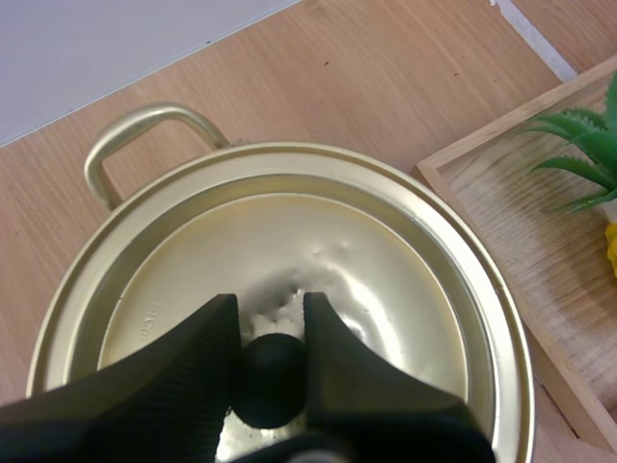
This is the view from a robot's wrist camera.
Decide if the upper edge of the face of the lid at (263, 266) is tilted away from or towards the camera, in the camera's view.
away from the camera
